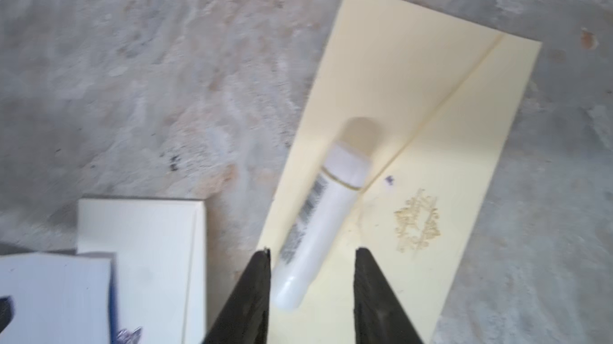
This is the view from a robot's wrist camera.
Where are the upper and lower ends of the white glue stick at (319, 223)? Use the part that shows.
(356, 151) and (276, 306)
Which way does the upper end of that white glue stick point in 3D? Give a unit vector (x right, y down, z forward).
x=0.46, y=-0.83, z=-0.31
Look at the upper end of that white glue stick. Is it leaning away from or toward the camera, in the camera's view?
Toward.
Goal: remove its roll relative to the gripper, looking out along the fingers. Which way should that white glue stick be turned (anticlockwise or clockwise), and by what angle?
Turn it anticlockwise by 29 degrees.
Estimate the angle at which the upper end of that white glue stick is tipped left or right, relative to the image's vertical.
Right by 28 degrees.
